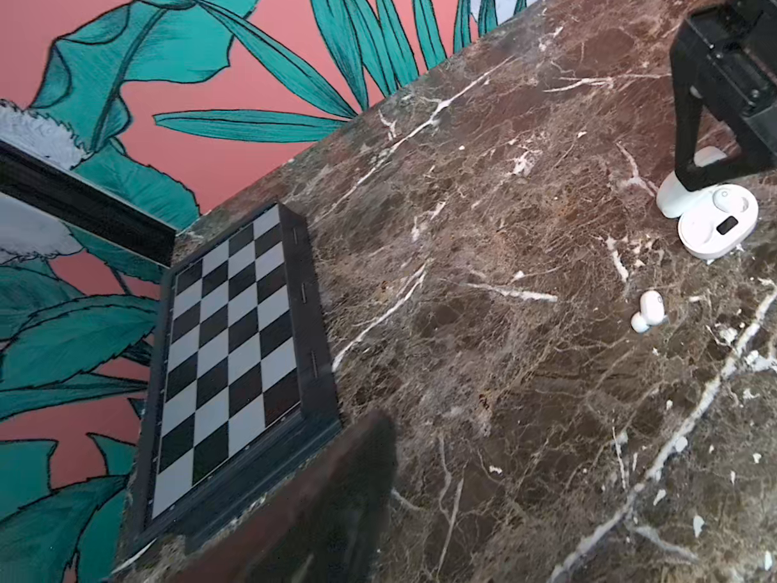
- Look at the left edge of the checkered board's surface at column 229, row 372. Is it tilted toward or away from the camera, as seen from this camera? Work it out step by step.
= Normal (right, down, forward): [-0.61, -0.43, -0.66]
Result: away from the camera
